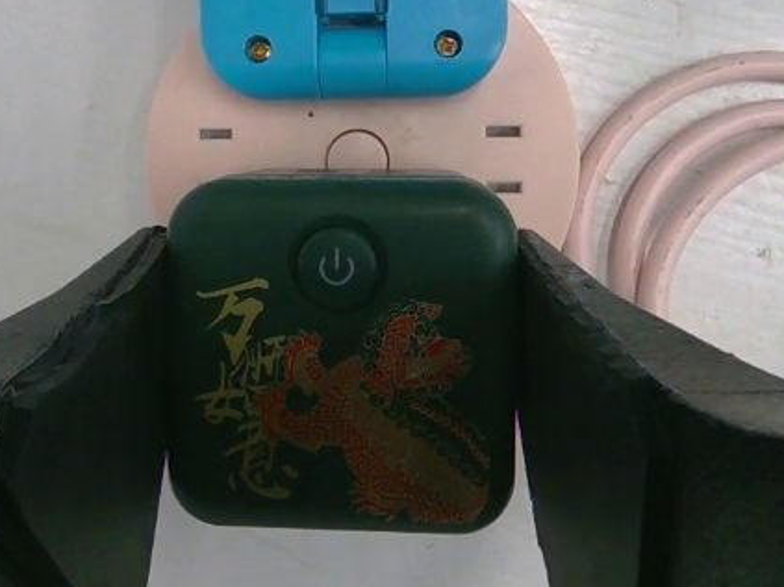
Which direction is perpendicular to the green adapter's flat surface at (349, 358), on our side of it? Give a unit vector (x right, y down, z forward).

[-0.04, 0.13, -0.99]

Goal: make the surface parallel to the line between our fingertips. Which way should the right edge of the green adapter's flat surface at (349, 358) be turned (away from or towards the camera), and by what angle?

Turn it away from the camera by 4 degrees

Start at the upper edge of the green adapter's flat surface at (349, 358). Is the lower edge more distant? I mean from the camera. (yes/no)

Yes

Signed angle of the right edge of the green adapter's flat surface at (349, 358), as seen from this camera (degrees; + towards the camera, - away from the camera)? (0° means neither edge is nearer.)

5

